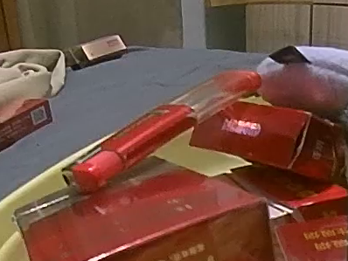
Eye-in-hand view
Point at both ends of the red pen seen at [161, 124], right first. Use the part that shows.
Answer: [257, 71] and [70, 186]
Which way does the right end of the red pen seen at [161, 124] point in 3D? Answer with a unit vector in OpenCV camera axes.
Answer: x=0.64, y=-0.42, z=0.65
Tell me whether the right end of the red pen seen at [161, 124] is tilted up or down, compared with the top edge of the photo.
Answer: up
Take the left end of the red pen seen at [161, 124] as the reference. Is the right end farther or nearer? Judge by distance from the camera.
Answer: farther
